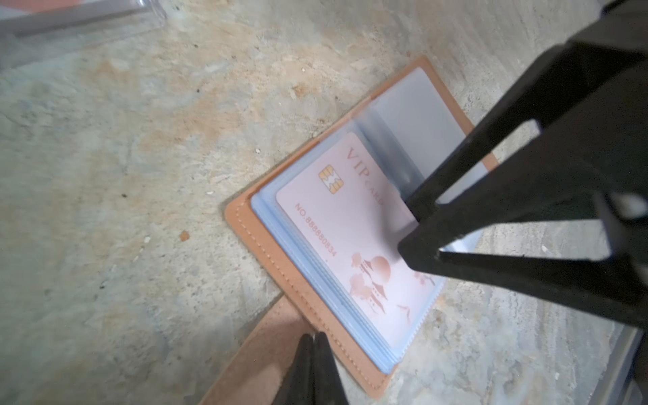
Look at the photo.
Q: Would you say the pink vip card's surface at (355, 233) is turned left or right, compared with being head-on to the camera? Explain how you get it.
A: Normal (right, down, forward): x=0.40, y=-0.22, z=-0.89
Result: Right.
